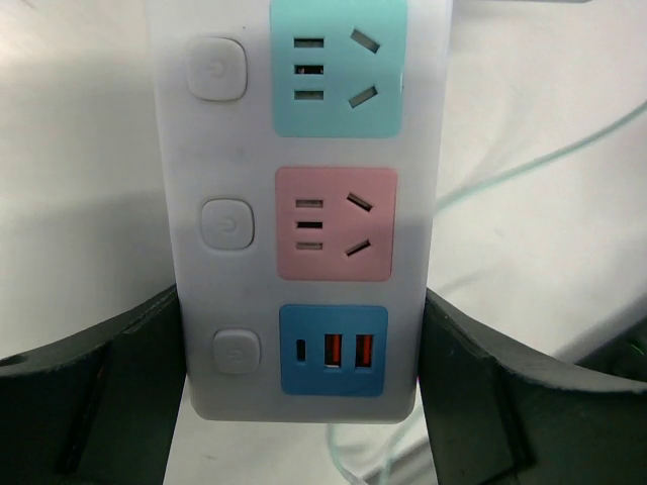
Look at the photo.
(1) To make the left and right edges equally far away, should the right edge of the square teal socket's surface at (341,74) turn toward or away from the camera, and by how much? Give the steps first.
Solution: Normal (right, down, forward): (0.00, 0.28, -0.96)
Result: Turn it 3 degrees toward the camera
